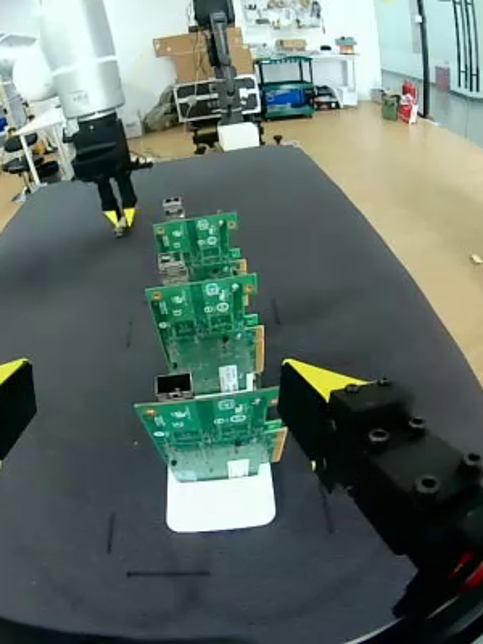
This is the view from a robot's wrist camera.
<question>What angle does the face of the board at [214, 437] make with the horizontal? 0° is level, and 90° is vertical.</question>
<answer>90 degrees</answer>
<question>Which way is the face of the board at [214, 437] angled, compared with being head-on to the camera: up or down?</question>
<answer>down</answer>
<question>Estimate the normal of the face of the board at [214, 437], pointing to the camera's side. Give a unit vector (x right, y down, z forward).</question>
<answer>(0.15, 0.72, -0.68)</answer>
